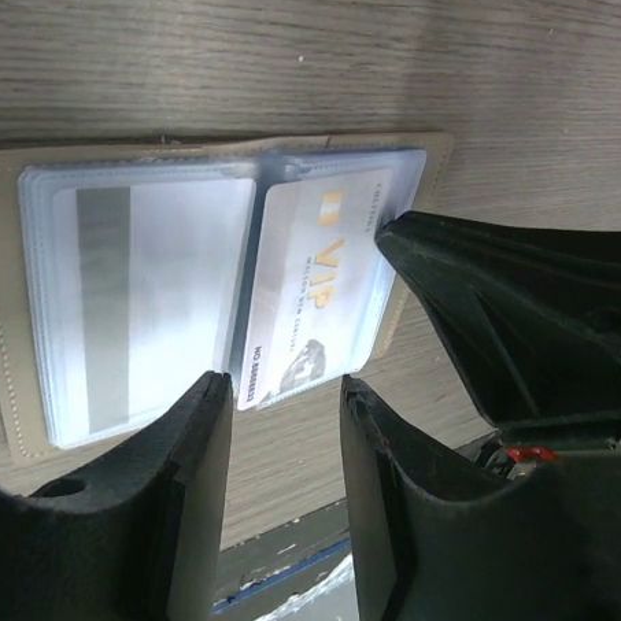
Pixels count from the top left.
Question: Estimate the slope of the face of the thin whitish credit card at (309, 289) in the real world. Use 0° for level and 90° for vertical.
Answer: 2°

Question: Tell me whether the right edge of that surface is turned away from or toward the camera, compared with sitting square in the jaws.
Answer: Away from the camera

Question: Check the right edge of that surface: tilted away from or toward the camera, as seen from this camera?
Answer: Away from the camera

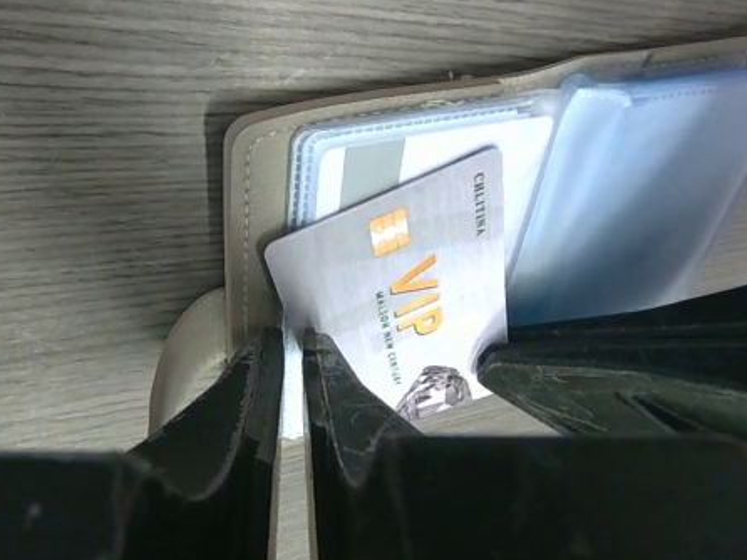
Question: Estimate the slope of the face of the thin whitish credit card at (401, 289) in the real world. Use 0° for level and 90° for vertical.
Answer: 2°

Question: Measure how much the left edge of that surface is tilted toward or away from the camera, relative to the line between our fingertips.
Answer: 22° toward the camera

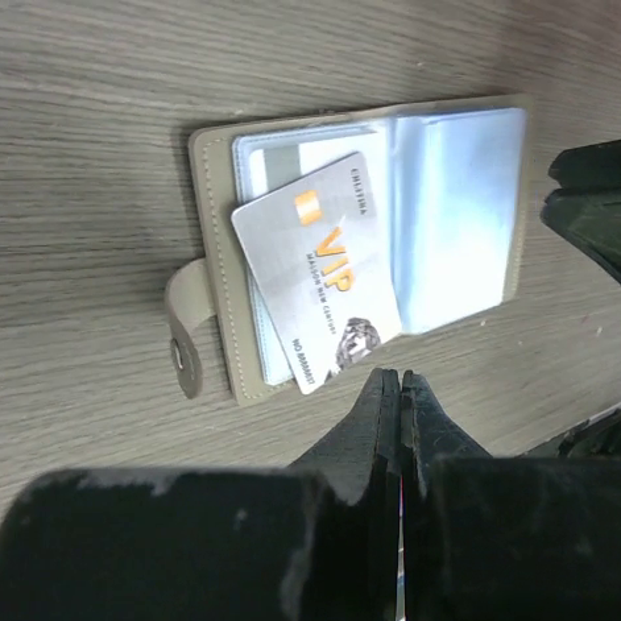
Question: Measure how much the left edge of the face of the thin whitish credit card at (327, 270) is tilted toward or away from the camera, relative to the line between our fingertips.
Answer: 39° toward the camera

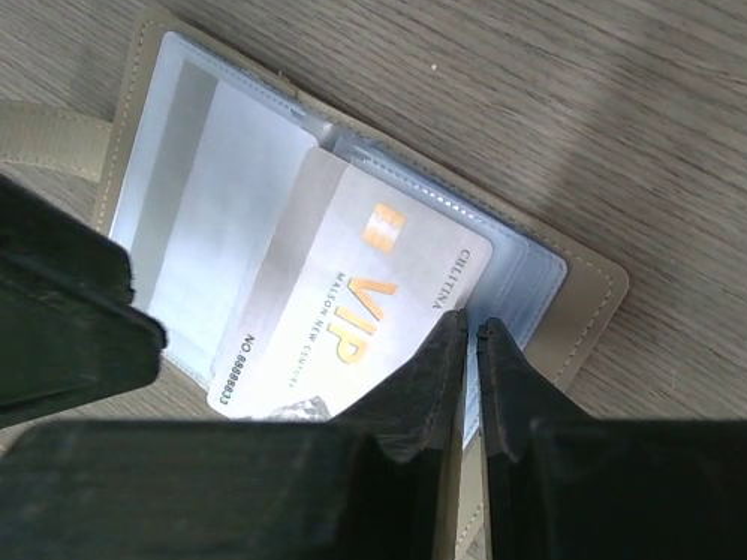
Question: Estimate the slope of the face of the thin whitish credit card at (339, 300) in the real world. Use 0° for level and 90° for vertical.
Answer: 3°

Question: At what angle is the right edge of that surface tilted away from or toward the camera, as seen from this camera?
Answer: 30° toward the camera

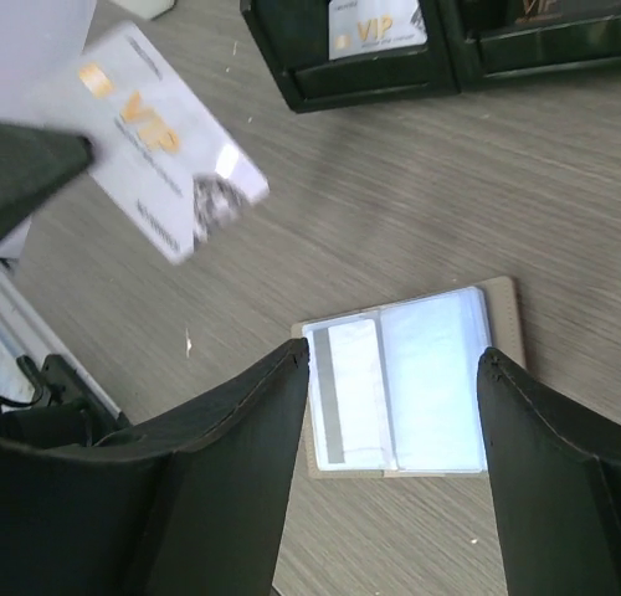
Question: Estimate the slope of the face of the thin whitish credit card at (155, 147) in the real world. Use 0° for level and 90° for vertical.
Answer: 36°

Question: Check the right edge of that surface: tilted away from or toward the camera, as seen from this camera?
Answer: Toward the camera

